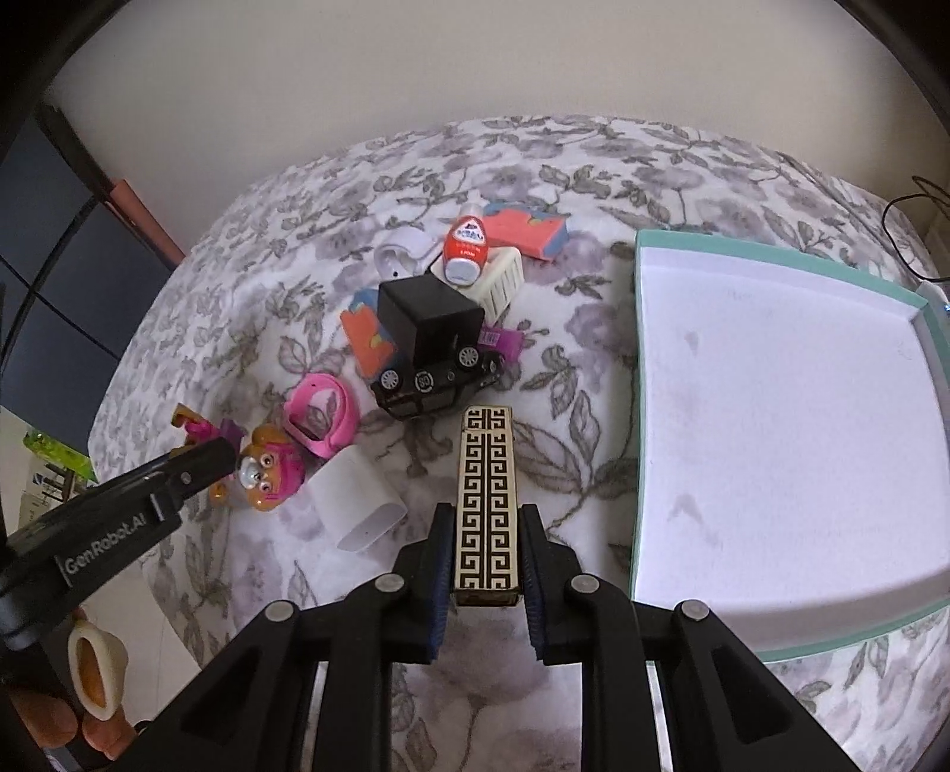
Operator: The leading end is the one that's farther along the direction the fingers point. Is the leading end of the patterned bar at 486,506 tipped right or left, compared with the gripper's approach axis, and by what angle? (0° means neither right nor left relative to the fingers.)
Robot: 0°.
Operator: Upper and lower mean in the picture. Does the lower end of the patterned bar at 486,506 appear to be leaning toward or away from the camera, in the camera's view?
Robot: Toward.
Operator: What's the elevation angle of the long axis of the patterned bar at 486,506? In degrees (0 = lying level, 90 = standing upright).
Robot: 23°.
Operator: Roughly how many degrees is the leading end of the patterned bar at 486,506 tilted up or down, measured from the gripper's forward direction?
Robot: Up by 27°.
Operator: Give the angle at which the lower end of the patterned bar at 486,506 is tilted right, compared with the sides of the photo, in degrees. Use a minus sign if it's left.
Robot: 1
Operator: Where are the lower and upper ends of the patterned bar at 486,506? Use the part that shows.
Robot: 487,605 and 485,406
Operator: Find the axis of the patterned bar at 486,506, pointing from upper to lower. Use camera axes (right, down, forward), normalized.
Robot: x=-0.01, y=0.60, z=-0.80
